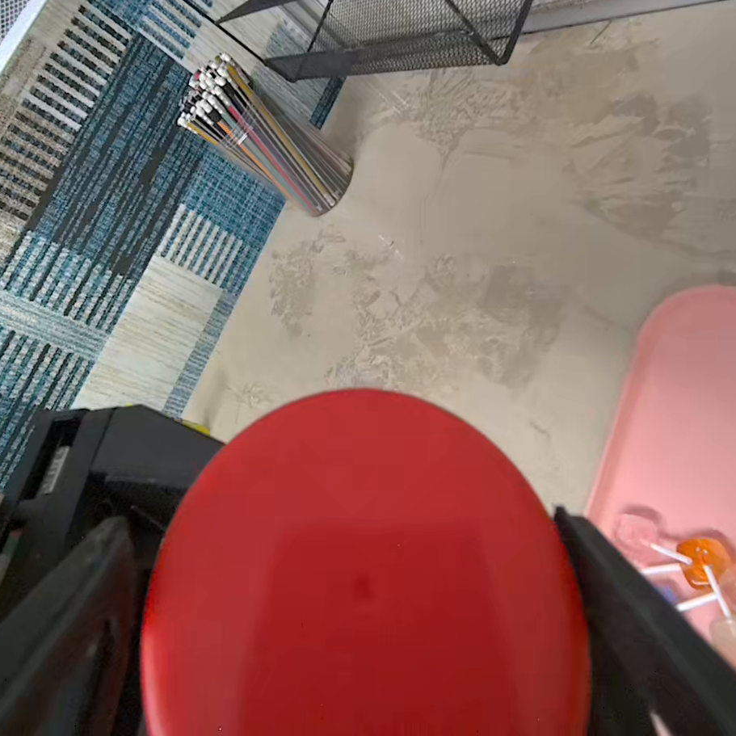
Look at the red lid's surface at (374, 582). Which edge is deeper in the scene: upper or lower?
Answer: upper
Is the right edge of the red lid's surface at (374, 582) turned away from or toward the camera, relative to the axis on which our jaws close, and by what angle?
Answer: away by 1°
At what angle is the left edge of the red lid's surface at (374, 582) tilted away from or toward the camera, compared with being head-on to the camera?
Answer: toward by 4°
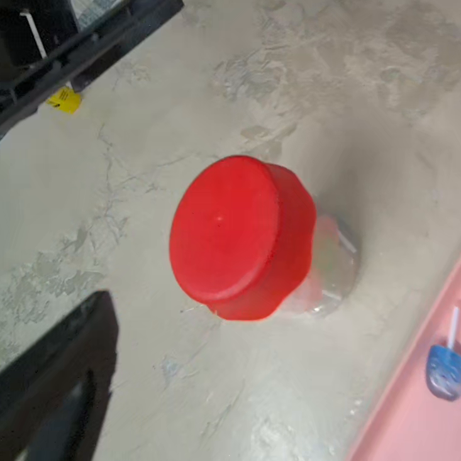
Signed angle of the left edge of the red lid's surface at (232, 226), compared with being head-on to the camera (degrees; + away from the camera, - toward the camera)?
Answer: 35
